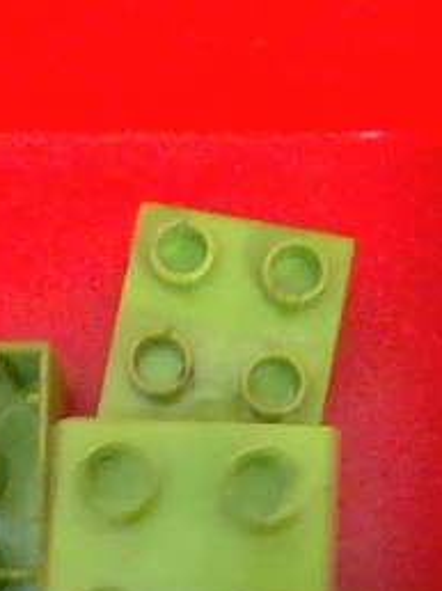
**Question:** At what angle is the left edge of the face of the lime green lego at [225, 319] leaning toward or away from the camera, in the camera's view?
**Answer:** 2° toward the camera.

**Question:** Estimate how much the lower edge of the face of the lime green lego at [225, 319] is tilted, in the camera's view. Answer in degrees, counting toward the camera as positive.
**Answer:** 14

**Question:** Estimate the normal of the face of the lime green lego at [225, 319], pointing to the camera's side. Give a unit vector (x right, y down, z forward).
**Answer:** x=0.03, y=-0.27, z=-0.96

